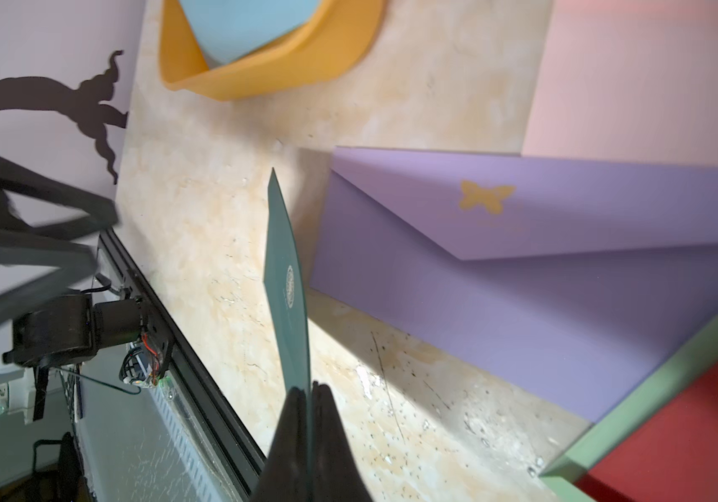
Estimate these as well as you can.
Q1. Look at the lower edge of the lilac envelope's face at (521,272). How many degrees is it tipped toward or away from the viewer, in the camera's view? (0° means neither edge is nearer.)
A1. Away by 3 degrees.

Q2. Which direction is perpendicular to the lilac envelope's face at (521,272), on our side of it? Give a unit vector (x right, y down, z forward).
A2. x=-0.49, y=-0.01, z=-0.87

